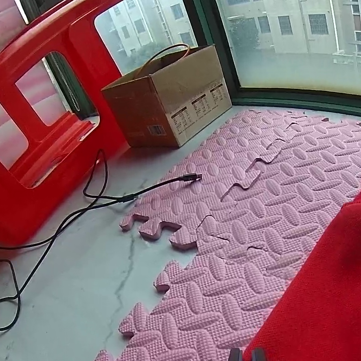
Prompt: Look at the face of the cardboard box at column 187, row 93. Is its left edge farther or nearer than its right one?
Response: Nearer.

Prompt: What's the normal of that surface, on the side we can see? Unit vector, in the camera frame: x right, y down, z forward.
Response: x=0.70, y=0.12, z=-0.70

